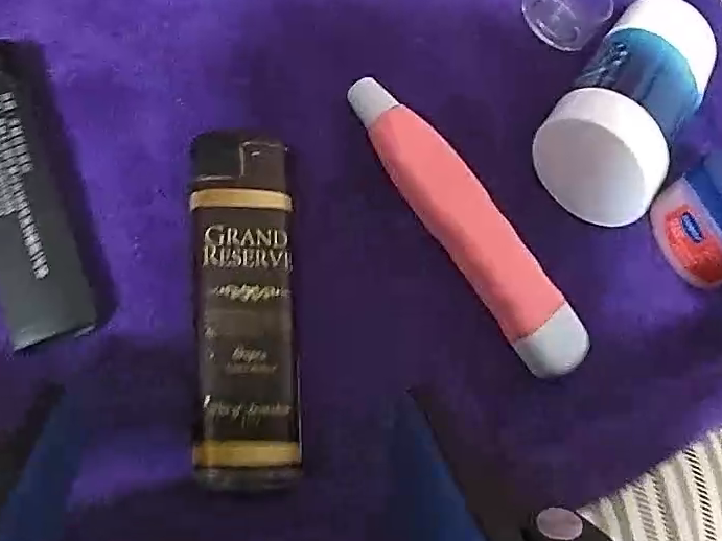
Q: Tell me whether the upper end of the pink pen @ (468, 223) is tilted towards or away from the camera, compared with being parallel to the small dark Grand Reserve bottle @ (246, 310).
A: towards
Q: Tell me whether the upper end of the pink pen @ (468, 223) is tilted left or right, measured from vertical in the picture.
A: left
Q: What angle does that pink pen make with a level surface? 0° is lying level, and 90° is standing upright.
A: 2 degrees
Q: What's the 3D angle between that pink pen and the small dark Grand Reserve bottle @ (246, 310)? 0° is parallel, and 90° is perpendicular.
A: 33 degrees
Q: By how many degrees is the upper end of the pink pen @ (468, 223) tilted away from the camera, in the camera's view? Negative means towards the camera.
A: 3
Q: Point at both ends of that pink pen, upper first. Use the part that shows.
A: (358, 80) and (570, 371)
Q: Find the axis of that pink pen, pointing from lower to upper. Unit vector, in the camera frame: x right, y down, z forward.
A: (-0.58, -0.81, 0.09)
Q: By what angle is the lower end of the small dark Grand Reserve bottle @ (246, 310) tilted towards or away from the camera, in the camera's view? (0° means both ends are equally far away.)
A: 14 degrees towards
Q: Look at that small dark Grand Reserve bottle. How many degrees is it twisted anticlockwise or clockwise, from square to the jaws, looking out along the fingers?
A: 0 degrees
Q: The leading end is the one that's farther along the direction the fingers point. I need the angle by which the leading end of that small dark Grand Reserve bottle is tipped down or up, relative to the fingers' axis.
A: 55 degrees up
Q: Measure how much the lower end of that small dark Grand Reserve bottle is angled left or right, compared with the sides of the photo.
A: 0 degrees
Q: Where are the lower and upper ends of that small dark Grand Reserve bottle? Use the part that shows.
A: (245, 489) and (245, 132)
